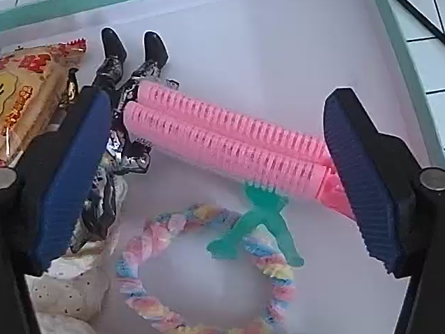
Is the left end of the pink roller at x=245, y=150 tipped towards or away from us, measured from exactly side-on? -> Away
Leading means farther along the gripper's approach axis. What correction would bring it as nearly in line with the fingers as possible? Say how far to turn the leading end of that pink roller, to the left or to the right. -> Turn it right by 65 degrees
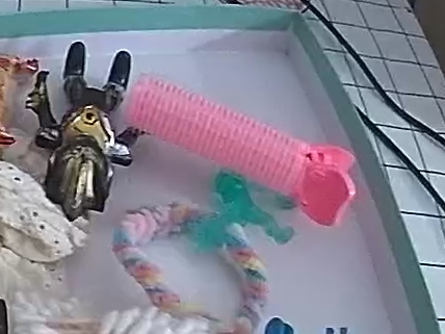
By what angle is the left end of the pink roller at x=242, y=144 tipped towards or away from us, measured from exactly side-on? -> Towards by 4 degrees
